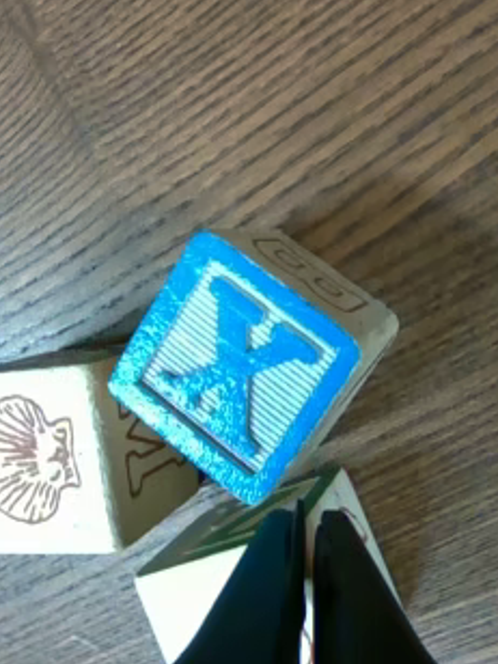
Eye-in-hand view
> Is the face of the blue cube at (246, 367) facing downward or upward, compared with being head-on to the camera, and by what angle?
downward by 11 degrees
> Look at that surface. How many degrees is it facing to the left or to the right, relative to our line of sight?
to the left by 23 degrees
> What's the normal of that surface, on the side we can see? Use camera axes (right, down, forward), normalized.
(-0.38, 0.14, -0.92)
